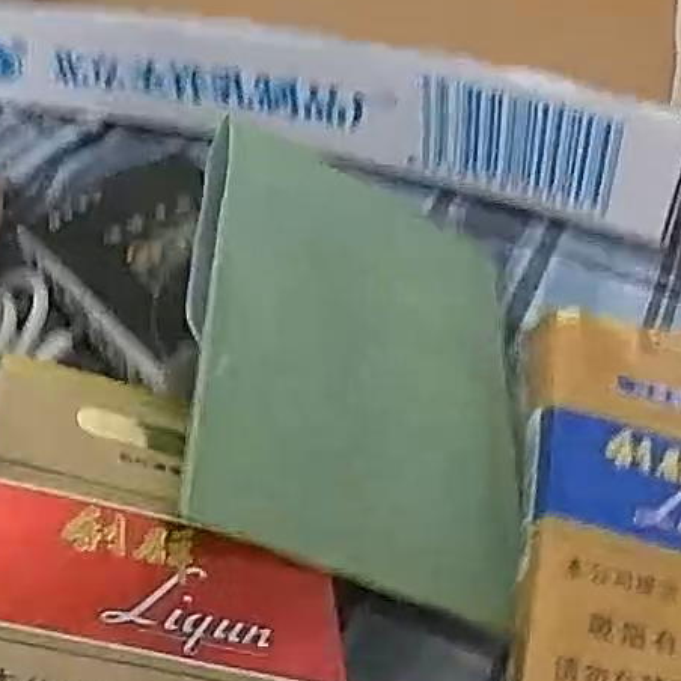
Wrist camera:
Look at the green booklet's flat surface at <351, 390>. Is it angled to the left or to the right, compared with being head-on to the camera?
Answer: to the right
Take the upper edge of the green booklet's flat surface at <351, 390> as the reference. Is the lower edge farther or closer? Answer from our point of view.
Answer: closer
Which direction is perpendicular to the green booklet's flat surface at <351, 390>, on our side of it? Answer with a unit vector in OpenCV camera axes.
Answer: (0.50, -0.51, -0.70)
